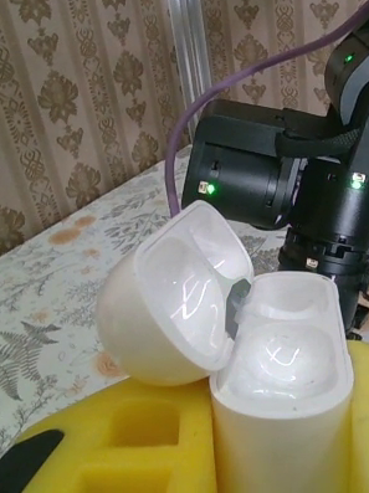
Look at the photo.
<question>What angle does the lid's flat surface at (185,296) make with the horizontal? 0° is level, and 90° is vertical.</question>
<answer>57 deg</answer>
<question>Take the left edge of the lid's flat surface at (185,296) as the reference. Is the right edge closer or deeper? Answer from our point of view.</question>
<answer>deeper</answer>
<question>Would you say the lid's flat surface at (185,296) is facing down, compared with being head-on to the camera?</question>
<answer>no</answer>
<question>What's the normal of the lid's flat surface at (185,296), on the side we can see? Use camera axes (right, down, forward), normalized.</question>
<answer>x=0.74, y=-0.55, z=-0.38</answer>
